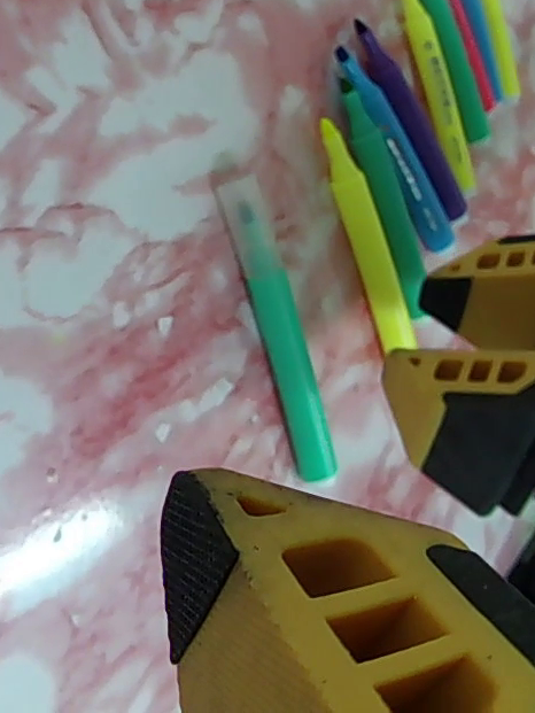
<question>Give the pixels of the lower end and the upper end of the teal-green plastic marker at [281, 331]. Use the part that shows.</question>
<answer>[320, 481] and [233, 179]</answer>
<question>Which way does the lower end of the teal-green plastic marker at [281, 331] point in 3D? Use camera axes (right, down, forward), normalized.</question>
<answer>[0.29, 0.90, 0.33]</answer>
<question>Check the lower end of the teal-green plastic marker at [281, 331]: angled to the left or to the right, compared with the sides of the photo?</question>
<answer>To the right.</answer>
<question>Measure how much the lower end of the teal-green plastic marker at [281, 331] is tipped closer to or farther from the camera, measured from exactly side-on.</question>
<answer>18 deg farther from the camera.</answer>
